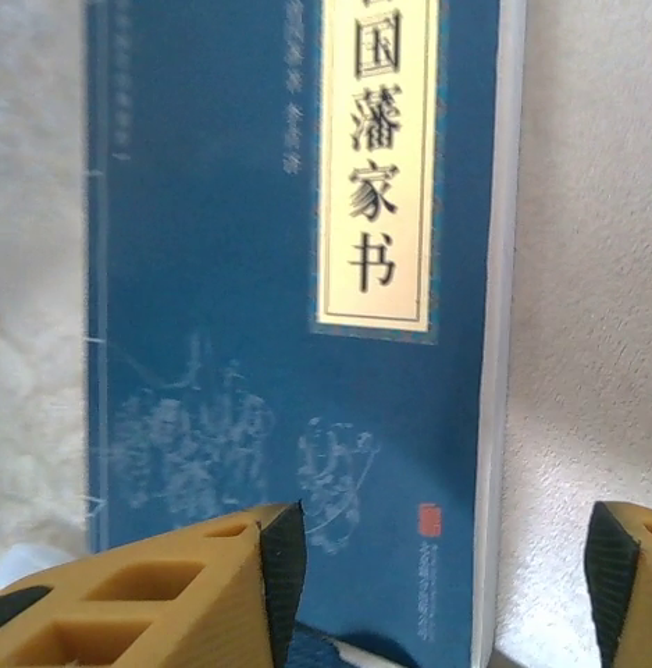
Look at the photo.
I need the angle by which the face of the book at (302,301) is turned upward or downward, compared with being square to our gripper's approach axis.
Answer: upward by 22 degrees
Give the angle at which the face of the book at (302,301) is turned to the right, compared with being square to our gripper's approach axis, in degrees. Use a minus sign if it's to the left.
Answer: -25
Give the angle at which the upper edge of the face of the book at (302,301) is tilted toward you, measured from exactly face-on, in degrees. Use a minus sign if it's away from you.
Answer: 2
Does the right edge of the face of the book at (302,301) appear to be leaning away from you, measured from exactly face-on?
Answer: no
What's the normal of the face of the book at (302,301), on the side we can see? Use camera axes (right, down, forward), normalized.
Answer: x=-0.59, y=0.07, z=-0.81
